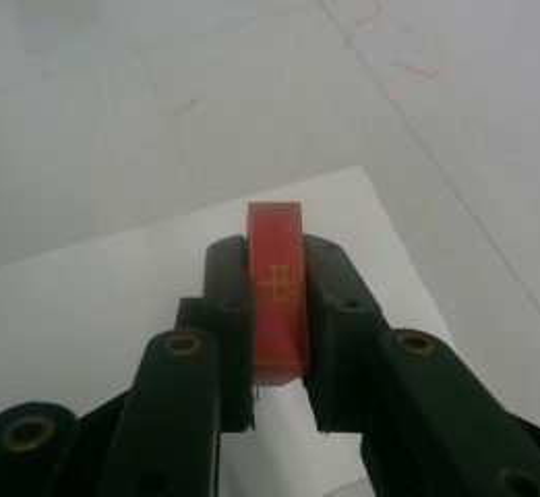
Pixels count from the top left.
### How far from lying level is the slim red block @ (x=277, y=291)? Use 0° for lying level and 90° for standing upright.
1°.

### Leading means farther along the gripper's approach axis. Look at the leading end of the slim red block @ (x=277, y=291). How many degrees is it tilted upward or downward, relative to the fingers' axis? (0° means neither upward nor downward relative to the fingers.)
47° up.

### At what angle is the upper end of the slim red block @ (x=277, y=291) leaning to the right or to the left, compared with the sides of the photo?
3° left.

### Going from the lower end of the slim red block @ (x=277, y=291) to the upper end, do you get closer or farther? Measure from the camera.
Farther.

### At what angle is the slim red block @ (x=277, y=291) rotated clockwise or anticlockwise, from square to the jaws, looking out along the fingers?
0°.

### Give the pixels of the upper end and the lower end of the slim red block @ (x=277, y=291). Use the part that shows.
(x=273, y=202) and (x=282, y=384)

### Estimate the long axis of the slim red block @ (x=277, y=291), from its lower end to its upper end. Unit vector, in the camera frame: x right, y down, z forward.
[-0.04, -0.91, 0.42]

